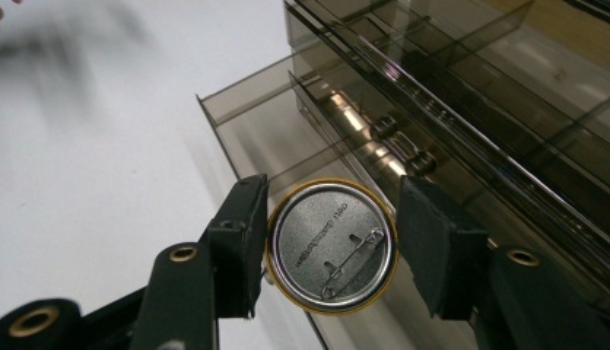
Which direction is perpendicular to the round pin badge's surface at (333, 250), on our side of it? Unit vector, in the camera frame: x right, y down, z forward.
(-0.01, -0.30, -0.95)
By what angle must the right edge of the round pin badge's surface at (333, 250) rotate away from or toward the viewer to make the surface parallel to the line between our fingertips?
Turn it away from the viewer by 2°
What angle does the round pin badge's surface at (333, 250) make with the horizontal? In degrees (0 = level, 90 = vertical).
14°
